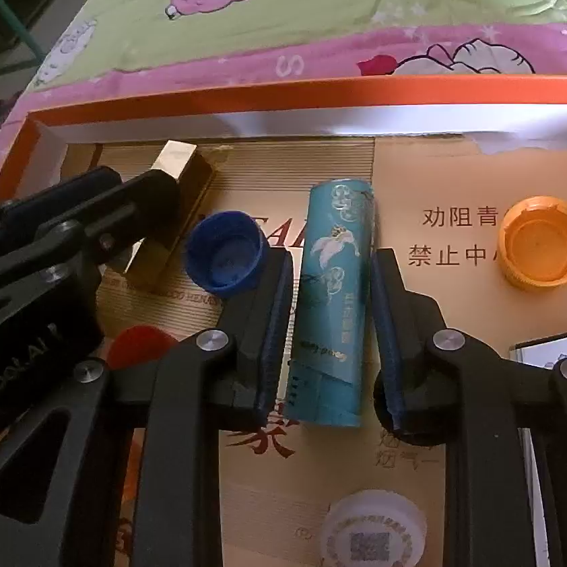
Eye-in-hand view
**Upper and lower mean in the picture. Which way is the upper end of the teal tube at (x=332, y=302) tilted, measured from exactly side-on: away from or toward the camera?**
Away.

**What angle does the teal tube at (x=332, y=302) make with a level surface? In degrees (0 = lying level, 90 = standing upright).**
1 degree.

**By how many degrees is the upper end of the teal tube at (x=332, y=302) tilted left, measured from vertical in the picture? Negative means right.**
-4

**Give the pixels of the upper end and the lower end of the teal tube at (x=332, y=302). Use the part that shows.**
(x=340, y=177) and (x=323, y=425)

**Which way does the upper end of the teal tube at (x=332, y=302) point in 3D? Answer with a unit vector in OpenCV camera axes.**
x=0.12, y=-0.95, z=0.29

